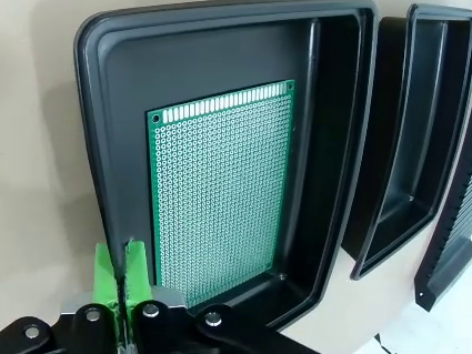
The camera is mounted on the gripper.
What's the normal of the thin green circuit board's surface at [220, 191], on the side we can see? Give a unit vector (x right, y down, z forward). (0.63, 0.42, -0.65)
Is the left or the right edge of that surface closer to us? left
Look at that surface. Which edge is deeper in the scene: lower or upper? lower
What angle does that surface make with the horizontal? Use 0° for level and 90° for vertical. 1°
